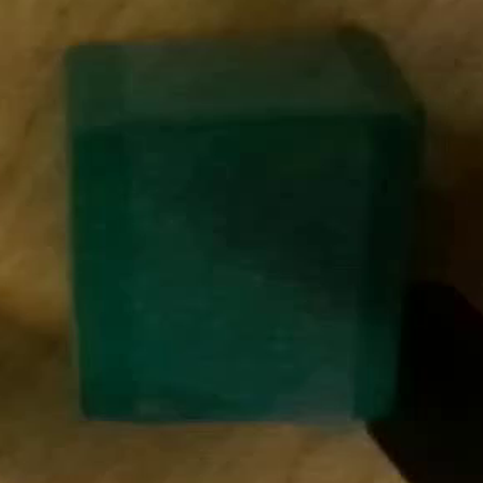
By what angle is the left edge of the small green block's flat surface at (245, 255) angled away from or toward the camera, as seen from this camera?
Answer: 6 degrees toward
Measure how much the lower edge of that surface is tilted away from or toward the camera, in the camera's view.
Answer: 22 degrees away
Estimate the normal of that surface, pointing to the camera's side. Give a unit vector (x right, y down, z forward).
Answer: x=0.09, y=0.37, z=-0.93
